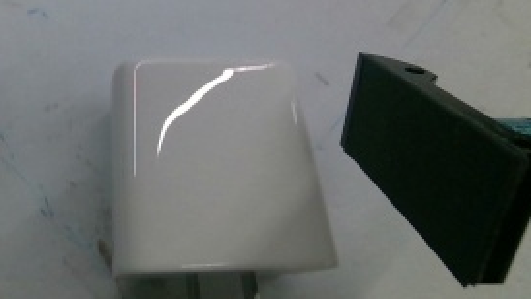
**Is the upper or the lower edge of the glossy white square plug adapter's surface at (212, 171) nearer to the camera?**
lower

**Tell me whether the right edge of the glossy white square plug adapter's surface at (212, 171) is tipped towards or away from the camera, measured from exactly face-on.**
away

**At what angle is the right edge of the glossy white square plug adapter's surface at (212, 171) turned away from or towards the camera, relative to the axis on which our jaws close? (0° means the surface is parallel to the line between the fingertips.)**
away by 4 degrees

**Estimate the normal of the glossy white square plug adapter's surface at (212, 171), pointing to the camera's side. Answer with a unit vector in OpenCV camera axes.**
x=0.35, y=-0.33, z=-0.88

